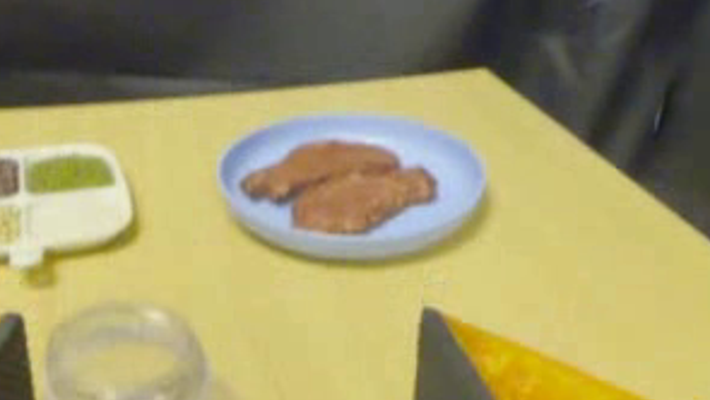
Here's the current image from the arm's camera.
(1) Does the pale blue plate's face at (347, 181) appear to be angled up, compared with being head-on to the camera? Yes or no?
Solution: yes
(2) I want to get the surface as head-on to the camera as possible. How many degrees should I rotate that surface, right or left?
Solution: turn it 4° right
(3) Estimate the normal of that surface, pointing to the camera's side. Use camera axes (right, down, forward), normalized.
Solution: x=-0.03, y=-0.82, z=-0.57
